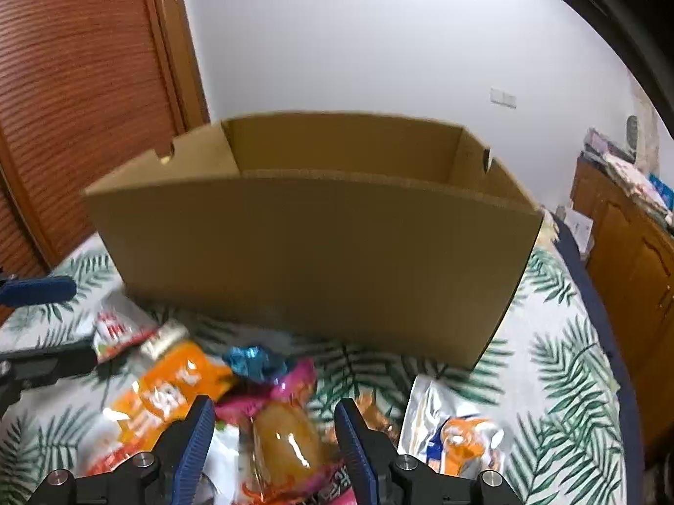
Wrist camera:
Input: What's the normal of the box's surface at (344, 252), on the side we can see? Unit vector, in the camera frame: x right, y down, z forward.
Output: [-0.21, 0.58, -0.79]
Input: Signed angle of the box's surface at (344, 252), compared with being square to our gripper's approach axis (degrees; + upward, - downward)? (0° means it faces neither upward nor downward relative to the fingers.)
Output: -38
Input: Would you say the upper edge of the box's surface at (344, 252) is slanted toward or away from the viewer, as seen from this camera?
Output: toward
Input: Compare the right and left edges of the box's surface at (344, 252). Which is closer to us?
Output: the right edge
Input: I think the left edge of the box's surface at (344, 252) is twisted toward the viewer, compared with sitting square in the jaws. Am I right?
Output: no
